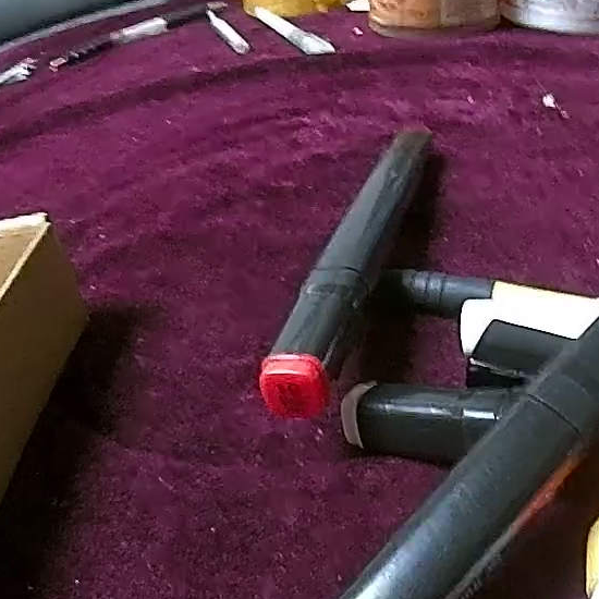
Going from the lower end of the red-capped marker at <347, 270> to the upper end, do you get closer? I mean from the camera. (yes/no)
no
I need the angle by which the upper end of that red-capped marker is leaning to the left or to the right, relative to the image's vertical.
26 degrees to the right
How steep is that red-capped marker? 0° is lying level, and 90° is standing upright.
7 degrees
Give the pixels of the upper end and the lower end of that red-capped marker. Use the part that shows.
<421, 128> and <280, 416>
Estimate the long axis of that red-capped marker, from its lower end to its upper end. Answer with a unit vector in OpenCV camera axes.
x=0.29, y=-0.54, z=0.80
